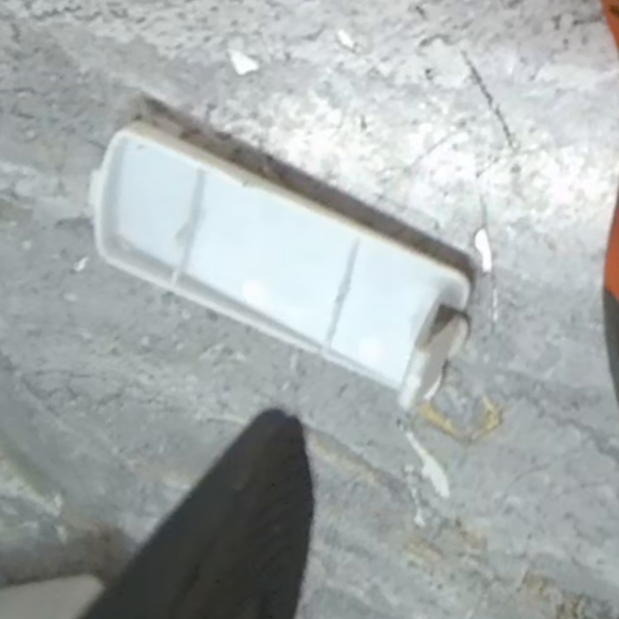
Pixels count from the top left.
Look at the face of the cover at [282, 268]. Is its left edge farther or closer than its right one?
Farther.
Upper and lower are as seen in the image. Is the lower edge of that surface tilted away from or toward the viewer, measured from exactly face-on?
Away from the viewer.
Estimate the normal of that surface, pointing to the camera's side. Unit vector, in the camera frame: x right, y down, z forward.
(-0.45, 0.57, -0.69)
